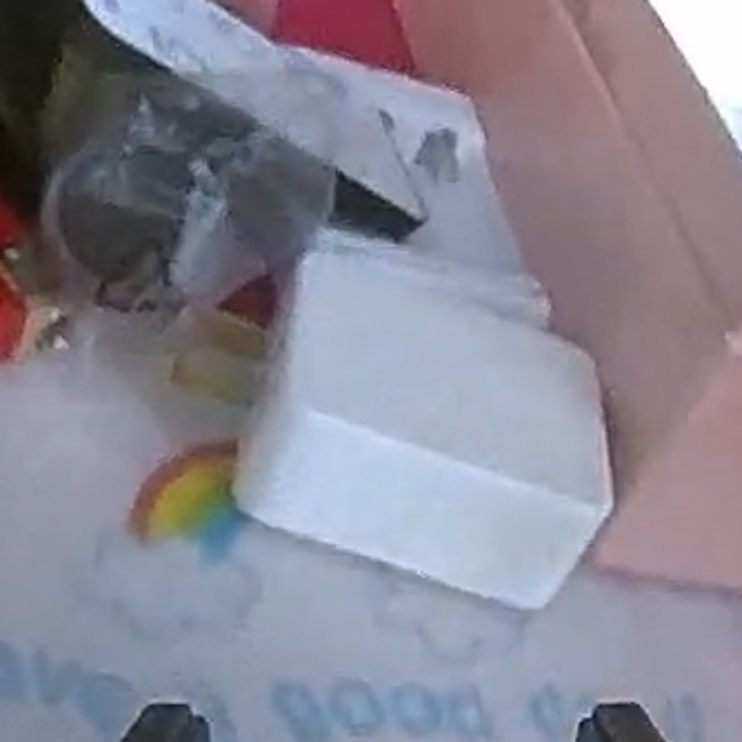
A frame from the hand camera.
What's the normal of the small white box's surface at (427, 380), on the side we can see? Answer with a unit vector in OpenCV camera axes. x=0.38, y=-0.72, z=-0.59
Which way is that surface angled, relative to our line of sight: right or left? Right
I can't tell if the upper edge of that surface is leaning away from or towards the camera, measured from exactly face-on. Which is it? Away
